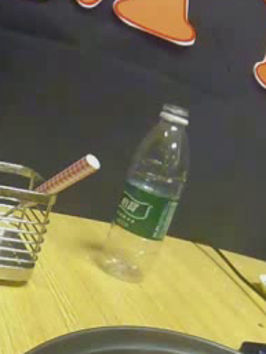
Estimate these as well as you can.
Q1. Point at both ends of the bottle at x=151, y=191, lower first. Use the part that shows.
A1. x=117, y=277 and x=177, y=105

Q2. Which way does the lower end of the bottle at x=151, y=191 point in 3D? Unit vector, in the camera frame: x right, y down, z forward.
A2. x=-0.33, y=0.94, z=0.02

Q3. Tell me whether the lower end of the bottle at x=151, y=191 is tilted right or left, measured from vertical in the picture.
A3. left

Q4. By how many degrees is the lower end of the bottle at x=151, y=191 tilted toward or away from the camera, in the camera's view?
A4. away by 2°

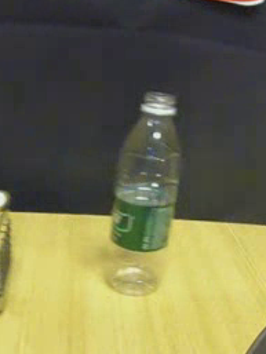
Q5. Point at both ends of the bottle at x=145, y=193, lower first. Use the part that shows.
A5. x=132, y=294 and x=160, y=92

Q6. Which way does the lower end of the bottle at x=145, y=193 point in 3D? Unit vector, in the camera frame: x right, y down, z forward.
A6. x=-0.11, y=0.97, z=0.20

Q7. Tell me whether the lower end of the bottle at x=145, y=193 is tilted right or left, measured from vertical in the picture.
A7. left

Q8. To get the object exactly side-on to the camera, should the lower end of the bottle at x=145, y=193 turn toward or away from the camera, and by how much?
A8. turn it toward the camera by 15°

